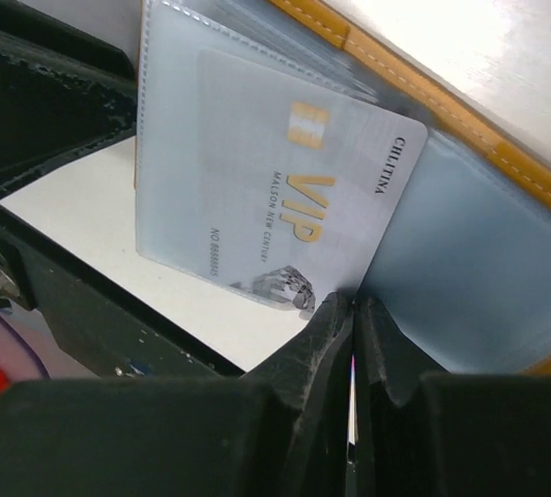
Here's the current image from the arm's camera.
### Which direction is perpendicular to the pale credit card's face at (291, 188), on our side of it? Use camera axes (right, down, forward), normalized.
x=-0.40, y=0.61, z=-0.69

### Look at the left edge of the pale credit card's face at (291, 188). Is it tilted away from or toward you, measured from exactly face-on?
away

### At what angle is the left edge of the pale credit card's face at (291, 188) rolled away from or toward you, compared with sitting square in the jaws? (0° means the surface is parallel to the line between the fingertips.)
away by 15 degrees

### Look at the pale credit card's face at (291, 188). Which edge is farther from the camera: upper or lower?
lower

